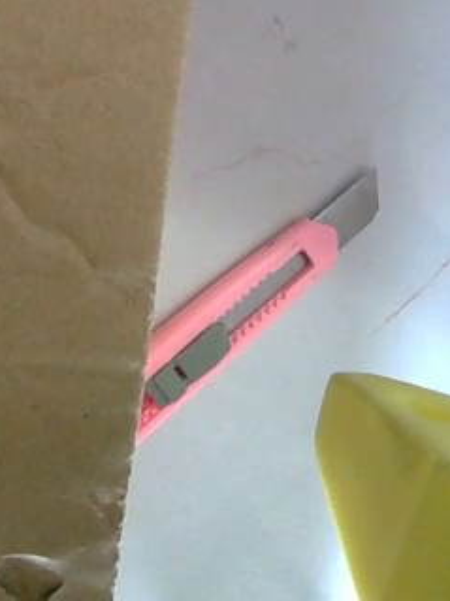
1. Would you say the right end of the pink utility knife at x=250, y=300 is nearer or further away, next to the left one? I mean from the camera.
further away
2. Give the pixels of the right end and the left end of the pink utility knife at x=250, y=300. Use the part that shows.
x=384, y=179 and x=120, y=416
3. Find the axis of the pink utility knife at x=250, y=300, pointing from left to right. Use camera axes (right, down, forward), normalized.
(0.71, -0.64, 0.30)
